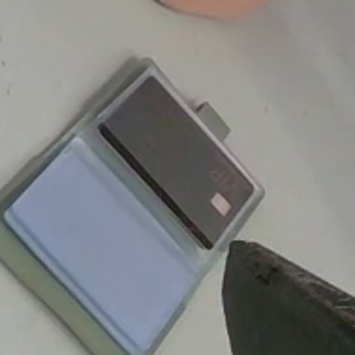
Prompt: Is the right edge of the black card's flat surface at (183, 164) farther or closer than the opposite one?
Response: Farther

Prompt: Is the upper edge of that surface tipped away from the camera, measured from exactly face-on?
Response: Yes

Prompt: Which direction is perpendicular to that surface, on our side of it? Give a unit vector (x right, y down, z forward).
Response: x=0.59, y=-0.35, z=-0.73

